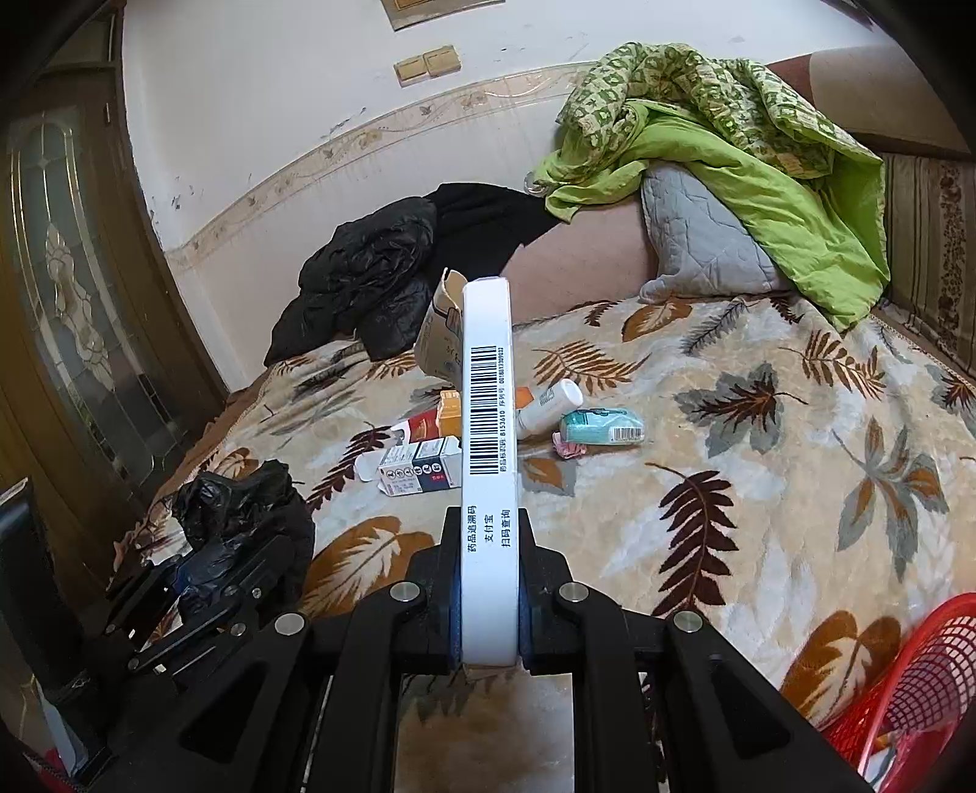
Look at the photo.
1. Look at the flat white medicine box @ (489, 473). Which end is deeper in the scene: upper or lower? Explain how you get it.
Ends: upper (488, 277); lower (489, 668)
Axis, lower to upper (right, down, forward): x=0.00, y=-0.92, z=0.39
Result: Upper
